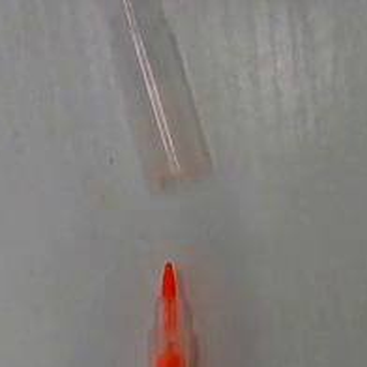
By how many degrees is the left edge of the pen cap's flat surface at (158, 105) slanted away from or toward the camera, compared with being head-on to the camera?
away by 15 deg
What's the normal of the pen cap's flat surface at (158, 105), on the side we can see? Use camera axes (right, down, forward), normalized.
x=-0.23, y=-0.01, z=-0.97
